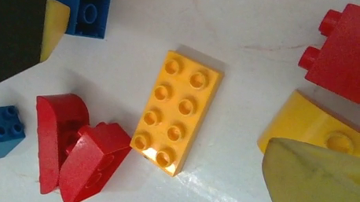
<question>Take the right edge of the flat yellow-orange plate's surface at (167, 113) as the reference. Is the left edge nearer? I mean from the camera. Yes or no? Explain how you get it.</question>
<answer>Normal (right, down, forward): [-0.41, 0.07, -0.91]
Result: No.</answer>
